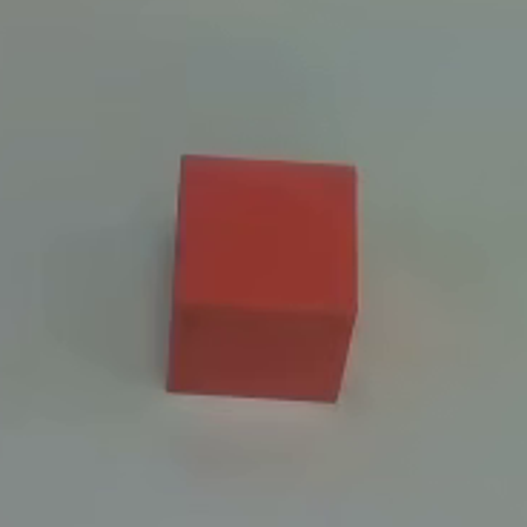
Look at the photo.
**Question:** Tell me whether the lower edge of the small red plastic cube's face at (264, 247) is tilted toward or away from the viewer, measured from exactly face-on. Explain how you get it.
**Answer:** Normal (right, down, forward): [0.07, -0.57, -0.82]
Result: Toward.

